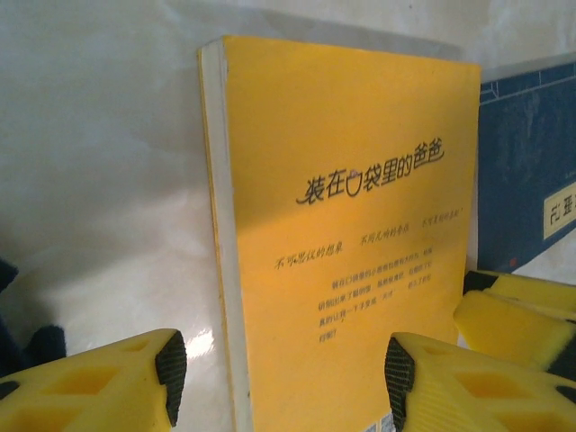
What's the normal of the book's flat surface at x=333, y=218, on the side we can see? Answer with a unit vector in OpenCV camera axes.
[0.55, 0.18, -0.81]

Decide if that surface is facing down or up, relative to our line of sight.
Down

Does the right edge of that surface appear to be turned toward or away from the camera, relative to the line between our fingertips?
Away from the camera

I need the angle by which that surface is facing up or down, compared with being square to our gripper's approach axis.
Up by 14°

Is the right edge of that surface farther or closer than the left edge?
Farther

